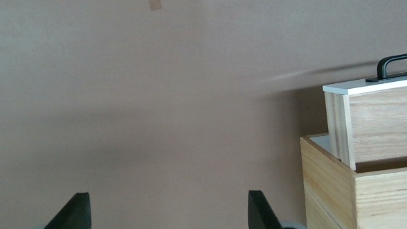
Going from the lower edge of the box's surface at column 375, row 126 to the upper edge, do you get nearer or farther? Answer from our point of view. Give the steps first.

Normal (right, down, forward): (0.04, 0.22, -0.97)
Result: nearer

